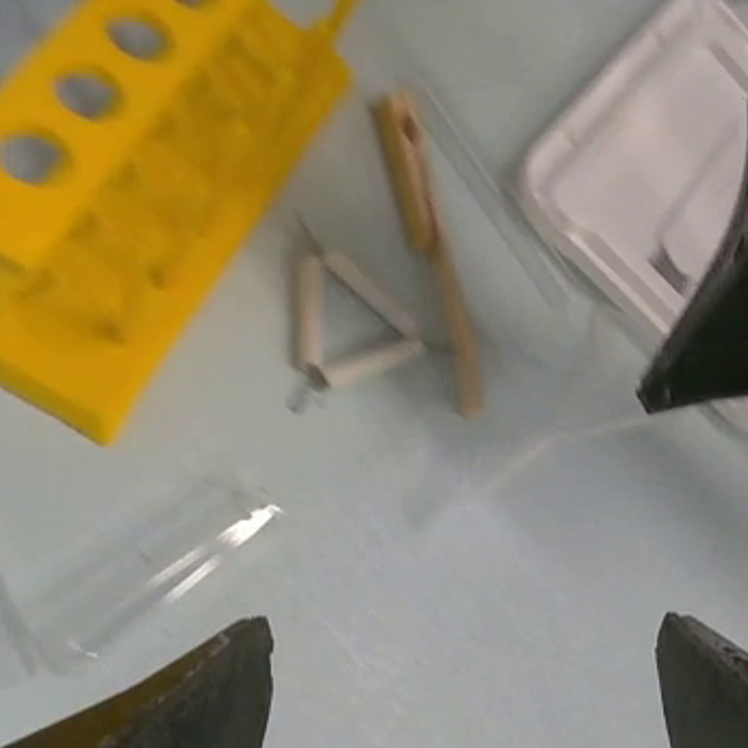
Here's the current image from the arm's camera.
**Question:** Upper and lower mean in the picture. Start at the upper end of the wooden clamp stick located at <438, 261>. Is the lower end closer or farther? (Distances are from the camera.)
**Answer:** Closer.

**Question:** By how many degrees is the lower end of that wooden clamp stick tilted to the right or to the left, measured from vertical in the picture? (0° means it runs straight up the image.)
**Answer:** 17° right.

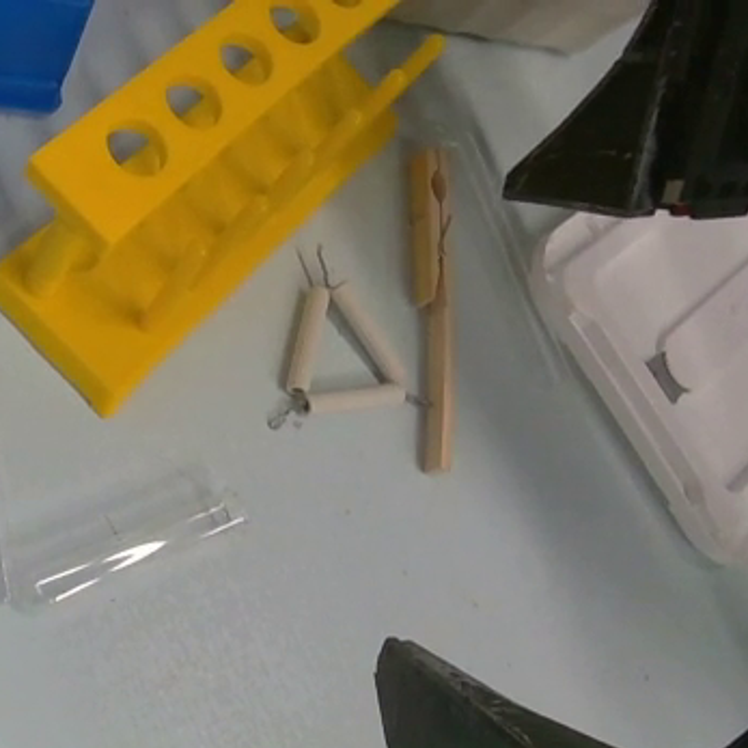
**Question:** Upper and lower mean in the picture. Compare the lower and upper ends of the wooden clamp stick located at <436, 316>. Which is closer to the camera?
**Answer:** Lower.

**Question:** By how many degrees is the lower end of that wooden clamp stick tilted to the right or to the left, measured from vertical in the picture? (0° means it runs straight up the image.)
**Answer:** 3° right.

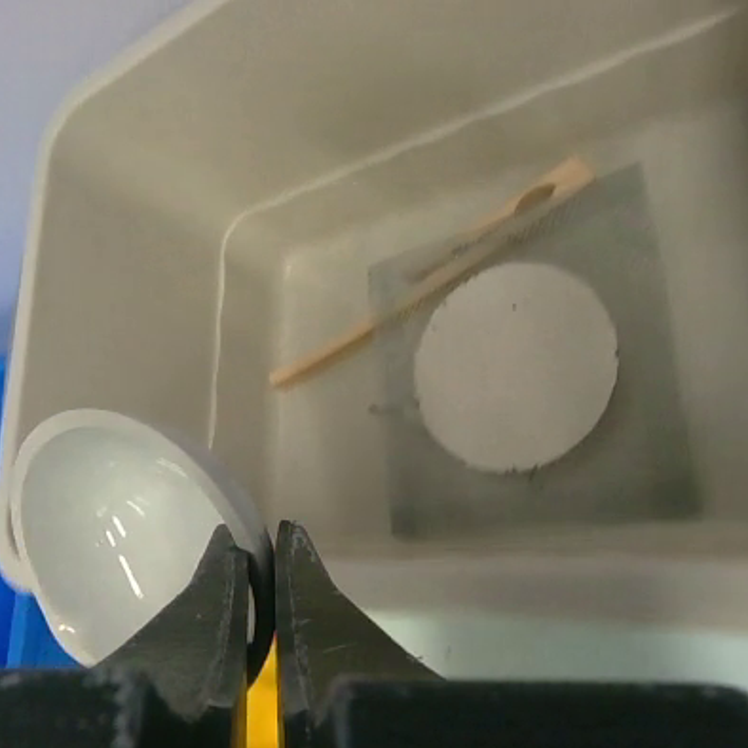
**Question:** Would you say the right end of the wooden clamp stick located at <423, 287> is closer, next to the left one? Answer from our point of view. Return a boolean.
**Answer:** True

